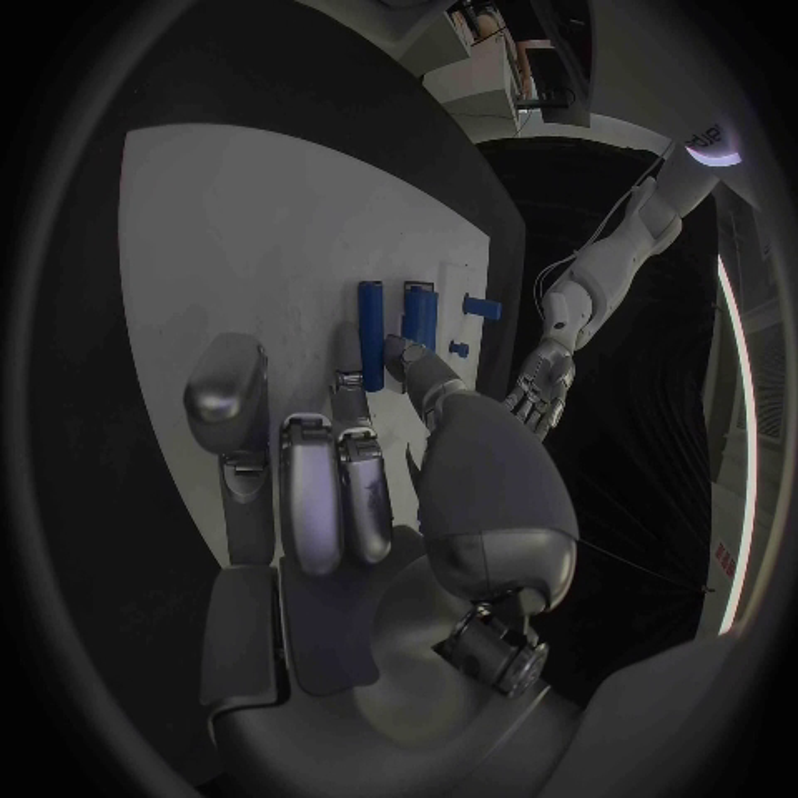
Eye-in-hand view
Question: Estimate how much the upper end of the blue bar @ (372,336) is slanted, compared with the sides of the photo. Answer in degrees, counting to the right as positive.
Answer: -3

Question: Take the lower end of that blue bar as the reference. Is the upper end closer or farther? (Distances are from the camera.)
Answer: Closer

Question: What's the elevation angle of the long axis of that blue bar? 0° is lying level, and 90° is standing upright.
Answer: 1 deg

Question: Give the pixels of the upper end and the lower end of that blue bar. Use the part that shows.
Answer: (369,281) and (375,391)

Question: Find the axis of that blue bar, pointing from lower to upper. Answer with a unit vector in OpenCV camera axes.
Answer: [-0.02, -0.91, -0.41]

